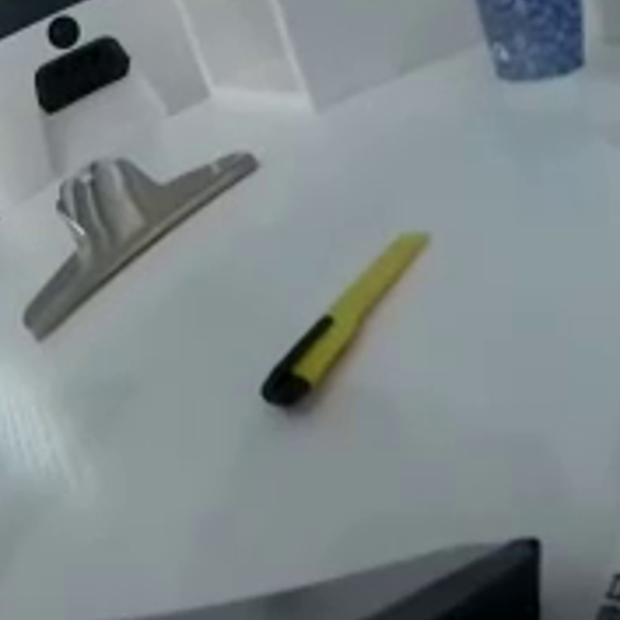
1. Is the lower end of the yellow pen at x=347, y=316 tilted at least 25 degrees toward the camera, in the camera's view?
Yes
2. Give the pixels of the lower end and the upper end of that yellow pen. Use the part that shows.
x=274, y=406 and x=421, y=232
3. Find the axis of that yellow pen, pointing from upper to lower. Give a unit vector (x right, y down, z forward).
x=-0.55, y=0.61, z=-0.57
